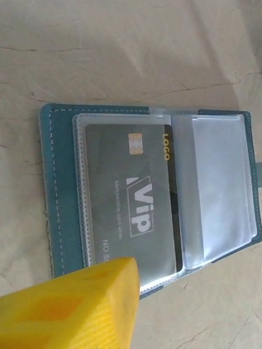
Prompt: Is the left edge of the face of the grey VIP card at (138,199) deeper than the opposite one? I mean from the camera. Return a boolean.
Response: False

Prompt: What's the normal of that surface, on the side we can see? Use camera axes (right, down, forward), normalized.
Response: x=0.57, y=-0.01, z=-0.82

